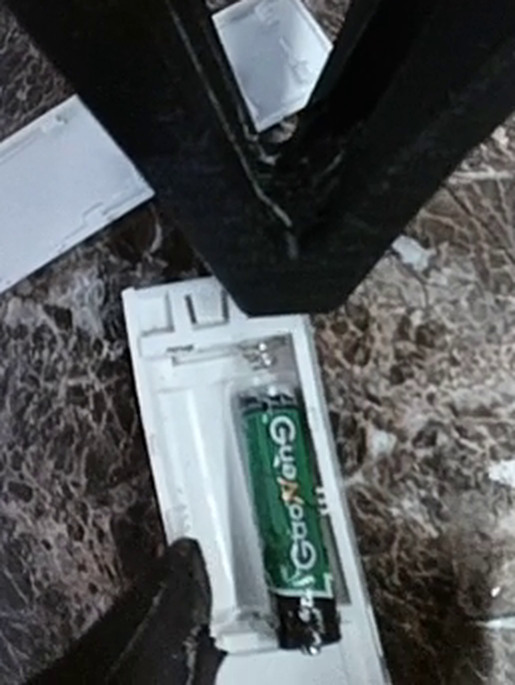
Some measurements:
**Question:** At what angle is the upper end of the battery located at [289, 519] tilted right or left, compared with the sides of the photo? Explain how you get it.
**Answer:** Ends: upper [270, 385]; lower [313, 652]
Result: Left by 9°.

